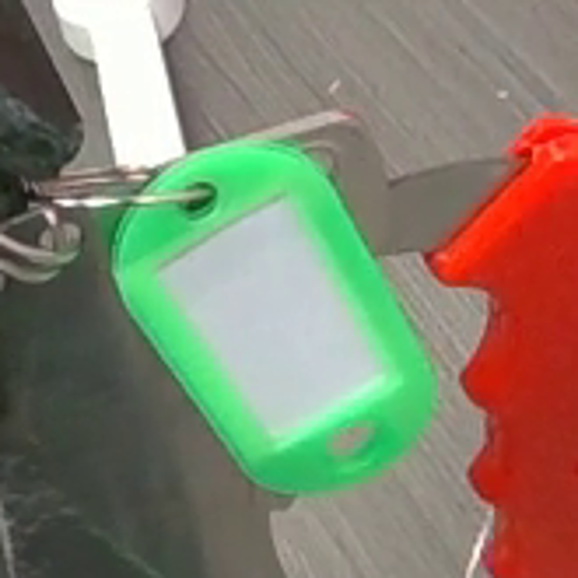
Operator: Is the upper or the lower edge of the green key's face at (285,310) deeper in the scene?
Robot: Lower.
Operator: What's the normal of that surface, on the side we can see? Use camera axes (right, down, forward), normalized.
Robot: [0.22, 0.23, -0.95]
